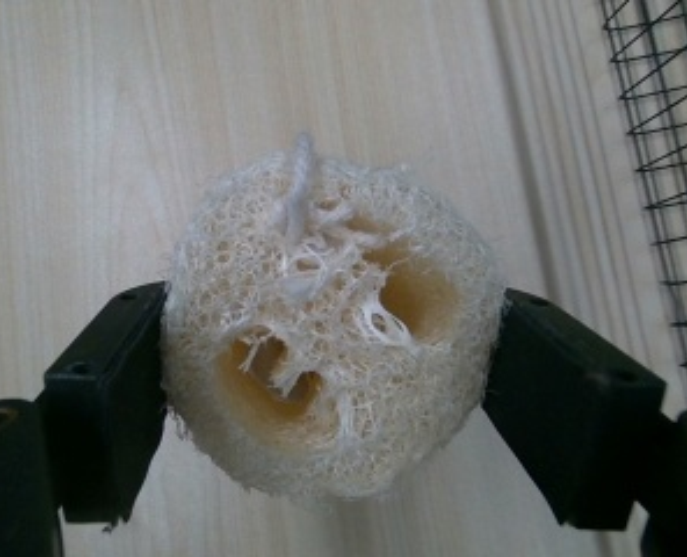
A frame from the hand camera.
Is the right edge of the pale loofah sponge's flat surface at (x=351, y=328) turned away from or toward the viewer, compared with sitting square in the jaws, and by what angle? 0 deg.
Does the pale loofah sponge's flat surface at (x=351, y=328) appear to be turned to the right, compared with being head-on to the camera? Yes.
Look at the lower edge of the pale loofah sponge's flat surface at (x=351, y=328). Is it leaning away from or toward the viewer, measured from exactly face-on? Away.
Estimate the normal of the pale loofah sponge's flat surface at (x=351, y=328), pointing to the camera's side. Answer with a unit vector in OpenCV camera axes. [0.14, 0.12, -0.98]
